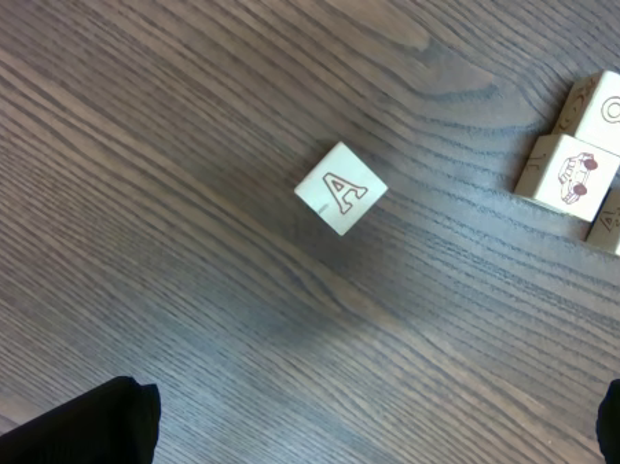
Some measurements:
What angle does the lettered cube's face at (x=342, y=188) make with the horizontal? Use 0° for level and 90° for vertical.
1 degree
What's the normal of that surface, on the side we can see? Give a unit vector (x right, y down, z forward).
(-0.10, 0.15, -0.98)
